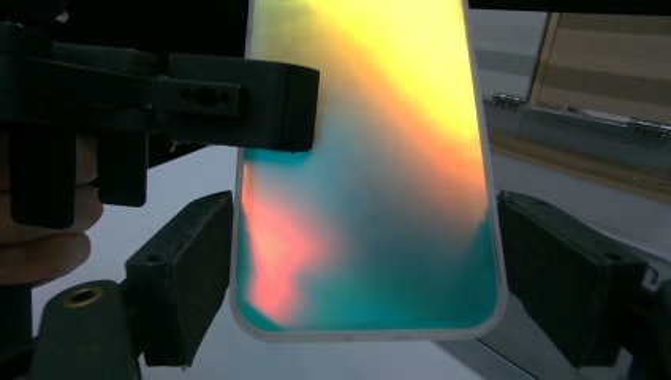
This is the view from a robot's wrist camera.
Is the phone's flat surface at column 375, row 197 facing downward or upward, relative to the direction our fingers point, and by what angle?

36 degrees up

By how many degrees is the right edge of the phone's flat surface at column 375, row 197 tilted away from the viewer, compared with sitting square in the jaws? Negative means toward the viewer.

0

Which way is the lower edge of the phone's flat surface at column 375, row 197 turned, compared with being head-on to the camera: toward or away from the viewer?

Toward

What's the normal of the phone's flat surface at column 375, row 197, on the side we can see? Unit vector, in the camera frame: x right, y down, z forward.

(0.01, -0.32, -0.95)

